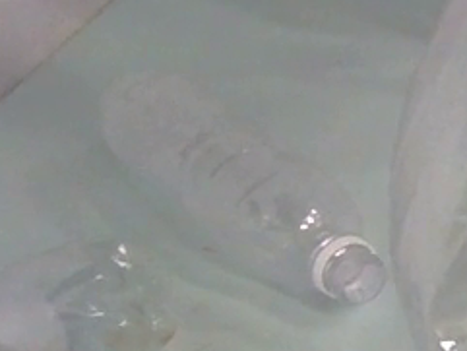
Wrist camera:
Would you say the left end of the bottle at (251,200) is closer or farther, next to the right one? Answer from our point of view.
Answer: Farther
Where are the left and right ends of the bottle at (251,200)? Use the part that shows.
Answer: (114,83) and (369,301)
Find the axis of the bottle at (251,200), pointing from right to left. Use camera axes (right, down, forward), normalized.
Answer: [-0.52, -0.49, 0.70]
